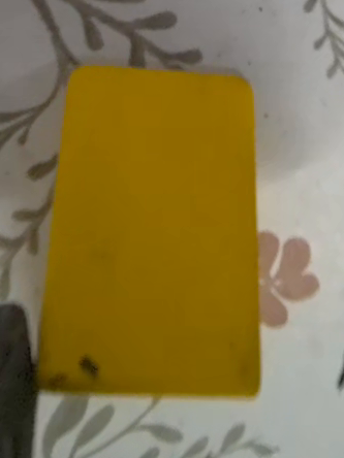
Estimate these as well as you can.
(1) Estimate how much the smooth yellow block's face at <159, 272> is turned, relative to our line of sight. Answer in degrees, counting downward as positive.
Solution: -5
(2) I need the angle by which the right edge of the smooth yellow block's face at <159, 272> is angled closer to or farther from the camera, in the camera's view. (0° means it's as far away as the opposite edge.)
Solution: Closer to the camera by 2 deg.
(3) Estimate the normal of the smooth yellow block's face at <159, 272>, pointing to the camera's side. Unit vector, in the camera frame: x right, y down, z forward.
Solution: x=-0.02, y=-0.15, z=-0.99
